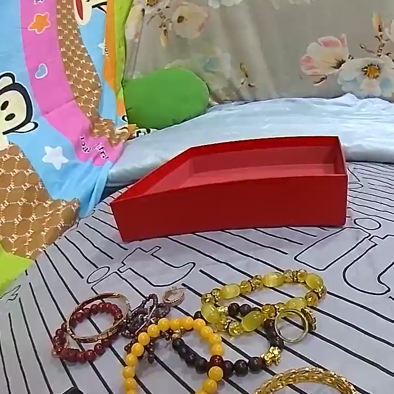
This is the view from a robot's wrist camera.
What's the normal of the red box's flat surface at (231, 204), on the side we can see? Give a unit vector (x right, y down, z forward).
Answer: [-0.29, 0.38, -0.88]
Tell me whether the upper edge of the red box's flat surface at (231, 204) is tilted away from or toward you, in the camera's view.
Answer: toward me
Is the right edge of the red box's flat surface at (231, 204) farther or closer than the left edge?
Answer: closer
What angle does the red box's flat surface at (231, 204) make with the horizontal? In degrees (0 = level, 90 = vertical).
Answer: 89°
